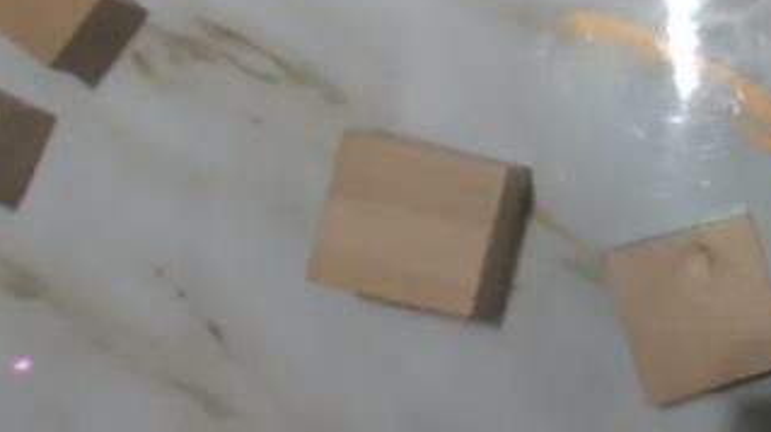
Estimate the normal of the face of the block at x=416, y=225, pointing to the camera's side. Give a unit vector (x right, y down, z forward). (-0.26, 0.02, -0.97)
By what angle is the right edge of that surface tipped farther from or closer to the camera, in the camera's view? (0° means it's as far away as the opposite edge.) 13 deg closer
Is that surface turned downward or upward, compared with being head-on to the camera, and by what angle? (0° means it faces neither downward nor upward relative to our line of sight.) 2 deg down
